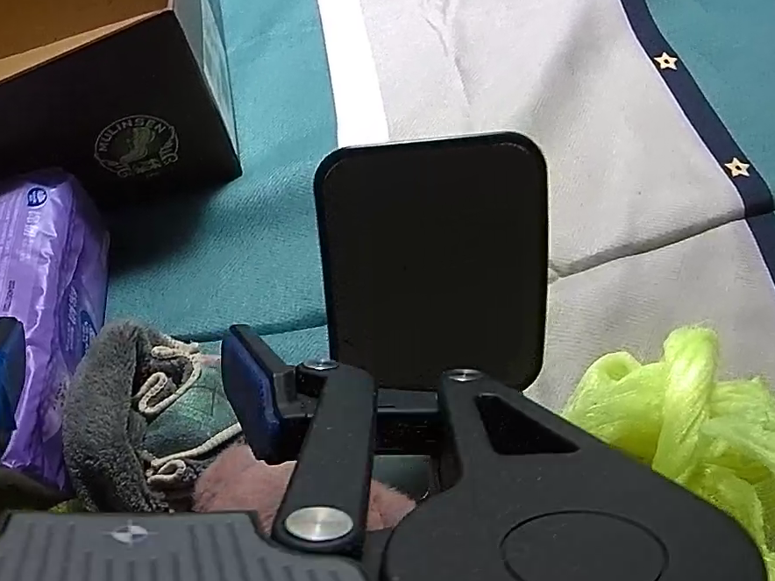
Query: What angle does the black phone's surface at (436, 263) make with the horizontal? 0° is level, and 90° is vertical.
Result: 53 degrees
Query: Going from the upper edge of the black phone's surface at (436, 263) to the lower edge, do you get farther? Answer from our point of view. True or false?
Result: true
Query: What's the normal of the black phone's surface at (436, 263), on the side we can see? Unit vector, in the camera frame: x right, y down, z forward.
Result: [-0.06, 0.39, -0.92]
